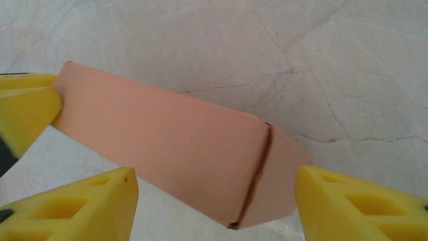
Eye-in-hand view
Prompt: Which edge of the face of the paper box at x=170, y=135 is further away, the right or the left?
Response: left

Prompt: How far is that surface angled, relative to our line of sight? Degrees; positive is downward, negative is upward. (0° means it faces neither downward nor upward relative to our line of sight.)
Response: -9

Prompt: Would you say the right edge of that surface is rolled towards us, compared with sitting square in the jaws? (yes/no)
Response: yes

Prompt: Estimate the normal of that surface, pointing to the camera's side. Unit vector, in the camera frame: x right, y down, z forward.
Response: (-0.44, -0.17, -0.88)

